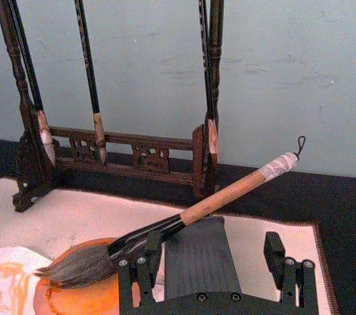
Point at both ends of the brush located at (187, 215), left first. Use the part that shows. (42, 293) and (311, 149)
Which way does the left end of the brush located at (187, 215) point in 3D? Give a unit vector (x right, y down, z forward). (-0.88, 0.48, 0.09)
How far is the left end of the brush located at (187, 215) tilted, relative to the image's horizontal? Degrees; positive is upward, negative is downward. -28
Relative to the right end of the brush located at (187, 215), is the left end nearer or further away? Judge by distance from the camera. Further away
